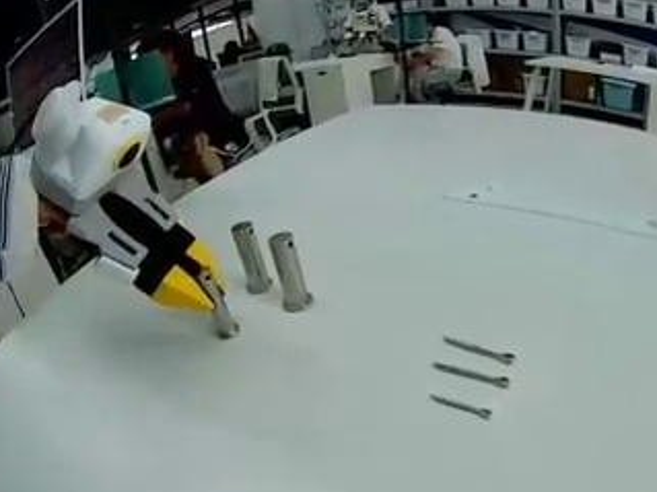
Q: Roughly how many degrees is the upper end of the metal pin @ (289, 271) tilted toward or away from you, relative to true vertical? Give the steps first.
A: Ends: upper (279, 233); lower (301, 310)
Axis, lower to upper (right, down, forward): (-0.19, -0.88, -0.43)
Up: (-0.18, -0.87, -0.45)
Result: 1° away from me
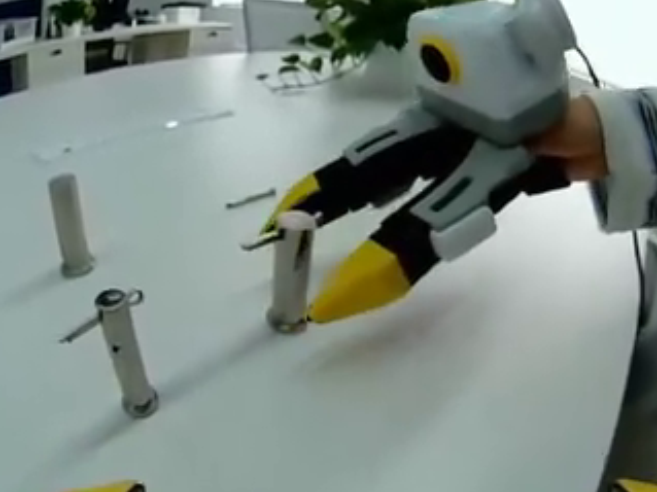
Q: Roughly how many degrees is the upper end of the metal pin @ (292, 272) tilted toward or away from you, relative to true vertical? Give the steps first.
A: Ends: upper (298, 212); lower (286, 332)
Axis, lower to upper (right, down, forward): (0.13, -0.85, -0.51)
Up: (0.12, -0.85, -0.52)
Result: 0°
